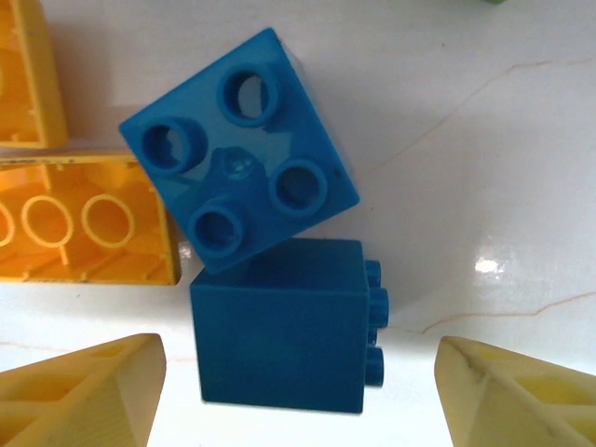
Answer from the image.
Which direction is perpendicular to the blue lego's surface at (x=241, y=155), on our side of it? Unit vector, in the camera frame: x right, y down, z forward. x=-0.08, y=0.27, z=-0.96
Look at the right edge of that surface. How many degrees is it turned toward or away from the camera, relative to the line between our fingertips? 4° toward the camera.
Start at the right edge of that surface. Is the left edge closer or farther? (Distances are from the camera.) Farther.
